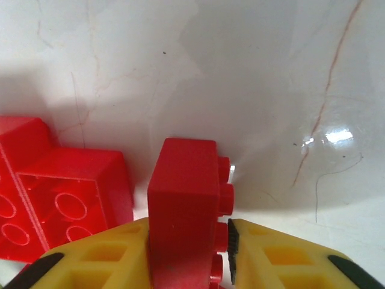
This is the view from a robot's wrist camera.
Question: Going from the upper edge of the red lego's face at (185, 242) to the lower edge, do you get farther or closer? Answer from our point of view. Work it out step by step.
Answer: Normal (right, down, forward): (-0.04, 0.44, -0.90)
Result: Farther

